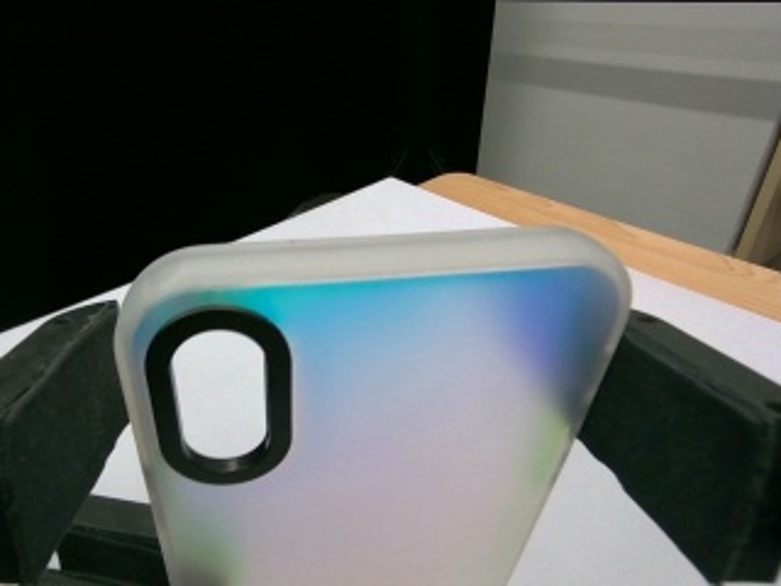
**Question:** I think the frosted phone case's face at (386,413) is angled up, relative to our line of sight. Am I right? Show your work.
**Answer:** Normal (right, down, forward): [0.27, 0.47, -0.84]
Result: No.

